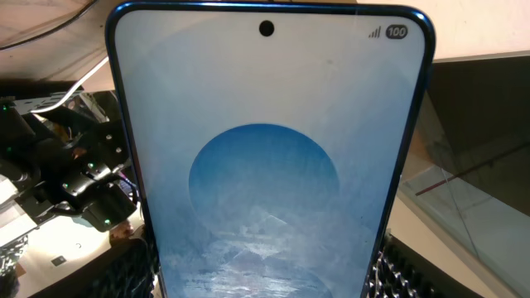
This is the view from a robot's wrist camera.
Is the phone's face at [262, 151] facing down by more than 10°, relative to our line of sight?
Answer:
Yes
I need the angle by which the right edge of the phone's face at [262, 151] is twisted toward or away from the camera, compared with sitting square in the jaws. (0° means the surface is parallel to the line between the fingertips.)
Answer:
2° toward the camera
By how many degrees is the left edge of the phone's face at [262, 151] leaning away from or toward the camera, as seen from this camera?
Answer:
3° away from the camera
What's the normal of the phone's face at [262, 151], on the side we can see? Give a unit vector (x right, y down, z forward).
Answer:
x=-0.04, y=0.42, z=-0.91
